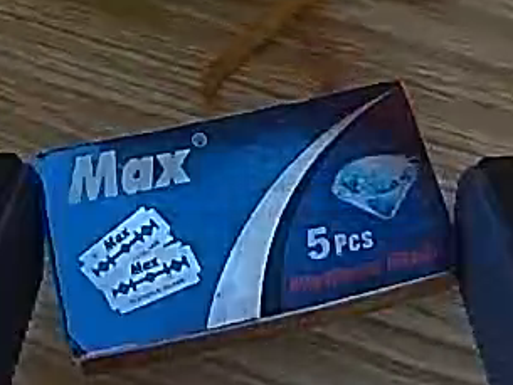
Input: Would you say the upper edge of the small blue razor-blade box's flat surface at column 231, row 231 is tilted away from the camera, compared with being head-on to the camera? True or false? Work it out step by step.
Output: Normal (right, down, forward): [0.04, -0.32, -0.95]
Result: True
